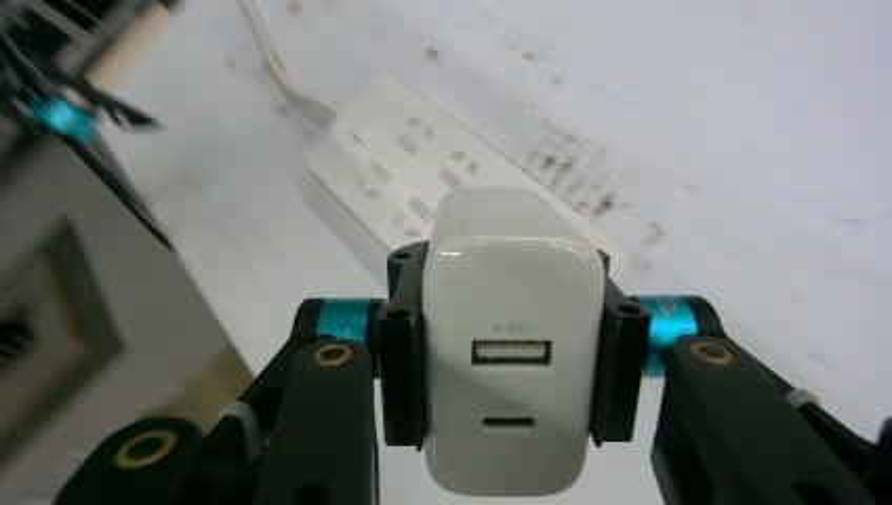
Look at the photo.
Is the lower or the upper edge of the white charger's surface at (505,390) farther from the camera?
The lower edge.
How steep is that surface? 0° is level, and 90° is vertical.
39°.
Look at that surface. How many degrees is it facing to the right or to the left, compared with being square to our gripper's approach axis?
To the left by 1°.
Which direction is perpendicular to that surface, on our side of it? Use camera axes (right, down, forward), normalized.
x=-0.02, y=0.29, z=-0.96
